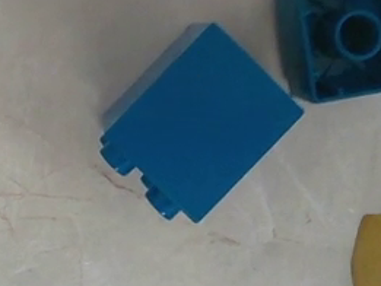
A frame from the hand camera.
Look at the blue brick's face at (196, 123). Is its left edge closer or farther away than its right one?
Closer
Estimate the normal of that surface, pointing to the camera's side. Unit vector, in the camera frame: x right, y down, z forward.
x=0.13, y=0.16, z=-0.98
